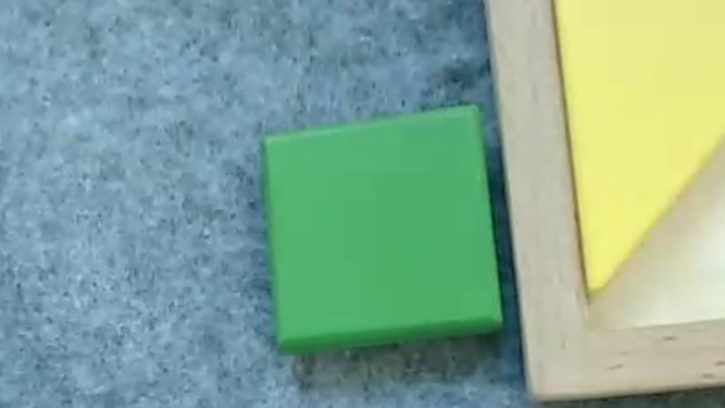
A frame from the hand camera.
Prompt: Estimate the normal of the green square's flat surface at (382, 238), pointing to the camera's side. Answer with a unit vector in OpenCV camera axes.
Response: x=-0.09, y=-0.33, z=-0.94

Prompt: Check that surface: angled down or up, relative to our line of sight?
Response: Up

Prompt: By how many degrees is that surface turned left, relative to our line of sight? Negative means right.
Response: 4

